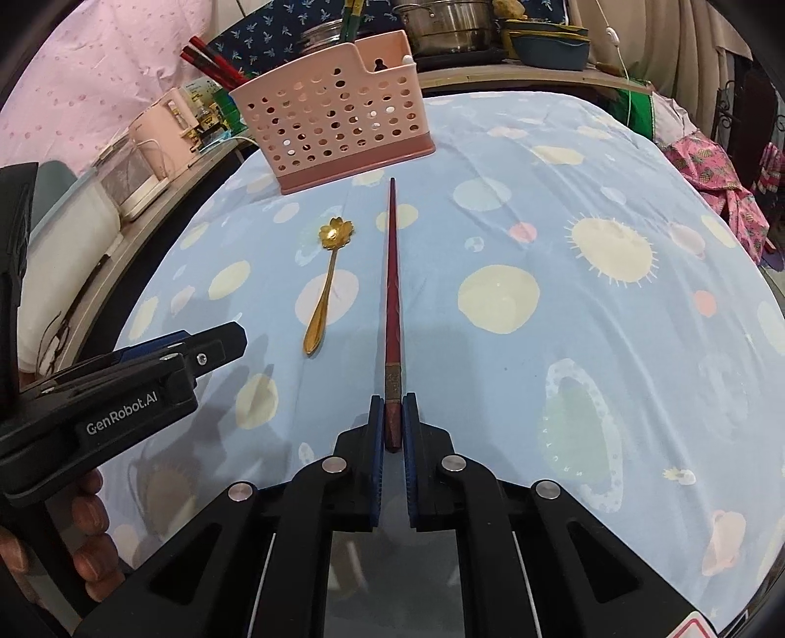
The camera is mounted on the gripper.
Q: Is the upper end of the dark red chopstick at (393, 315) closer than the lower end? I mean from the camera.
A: no
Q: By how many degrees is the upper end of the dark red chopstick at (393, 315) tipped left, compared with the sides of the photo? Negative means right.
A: 1
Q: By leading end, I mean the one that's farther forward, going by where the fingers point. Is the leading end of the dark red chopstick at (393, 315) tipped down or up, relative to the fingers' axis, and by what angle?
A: up by 37°
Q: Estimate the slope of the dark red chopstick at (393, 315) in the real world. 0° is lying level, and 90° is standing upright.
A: 3°
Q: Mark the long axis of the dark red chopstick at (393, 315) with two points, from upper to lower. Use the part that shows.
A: (391, 178) and (394, 452)
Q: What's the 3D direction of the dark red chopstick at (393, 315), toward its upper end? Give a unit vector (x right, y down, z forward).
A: [-0.01, -0.76, 0.65]
